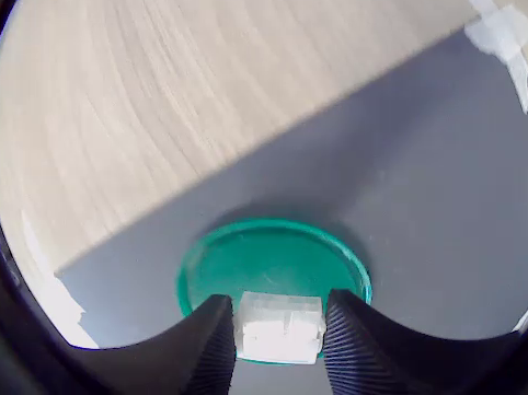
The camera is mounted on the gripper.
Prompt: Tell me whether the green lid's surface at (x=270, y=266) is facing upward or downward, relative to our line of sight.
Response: down

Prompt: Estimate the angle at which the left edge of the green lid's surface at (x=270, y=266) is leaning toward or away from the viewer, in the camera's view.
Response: away by 3°

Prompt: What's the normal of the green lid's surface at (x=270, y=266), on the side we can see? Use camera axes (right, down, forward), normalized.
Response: [-0.07, 0.19, -0.98]

